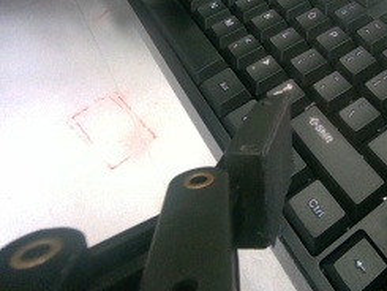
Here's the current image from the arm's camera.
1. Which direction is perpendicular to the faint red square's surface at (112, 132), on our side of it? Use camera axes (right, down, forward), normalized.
[-0.32, -0.49, -0.81]
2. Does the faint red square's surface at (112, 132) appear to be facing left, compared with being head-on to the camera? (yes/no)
Yes
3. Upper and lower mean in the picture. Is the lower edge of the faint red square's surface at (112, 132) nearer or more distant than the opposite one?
Nearer
